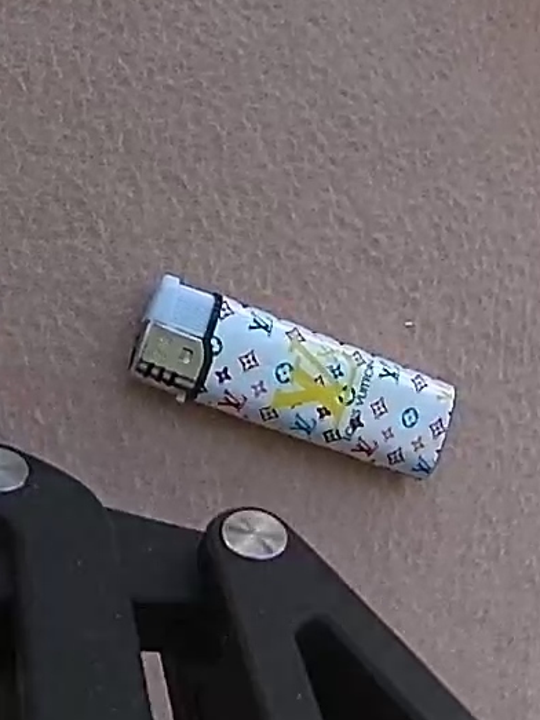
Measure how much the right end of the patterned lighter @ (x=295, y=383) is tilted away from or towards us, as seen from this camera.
Away by 21°.

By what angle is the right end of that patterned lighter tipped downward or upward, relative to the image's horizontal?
Down by 22°.

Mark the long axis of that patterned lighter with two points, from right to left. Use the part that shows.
(x=447, y=442) and (x=140, y=320)

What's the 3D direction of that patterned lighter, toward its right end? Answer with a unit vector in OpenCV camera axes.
(0.88, 0.37, 0.30)

